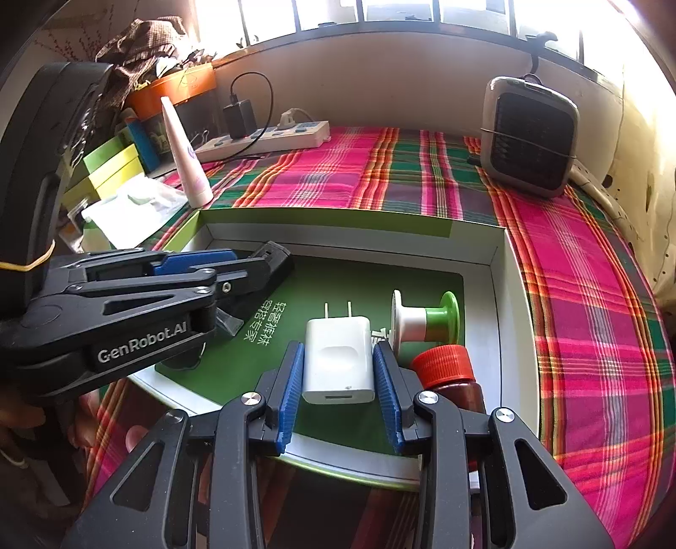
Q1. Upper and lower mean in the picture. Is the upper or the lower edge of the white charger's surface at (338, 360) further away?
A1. Upper

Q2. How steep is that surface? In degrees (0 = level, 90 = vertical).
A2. 2°

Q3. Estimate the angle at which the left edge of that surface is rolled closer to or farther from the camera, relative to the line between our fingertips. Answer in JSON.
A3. {"direction": "farther", "degrees": 4}

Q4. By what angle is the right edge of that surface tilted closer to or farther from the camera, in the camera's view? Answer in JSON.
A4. {"direction": "closer", "degrees": 4}

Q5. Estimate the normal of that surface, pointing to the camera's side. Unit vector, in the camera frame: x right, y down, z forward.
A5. [-0.06, -0.68, -0.73]

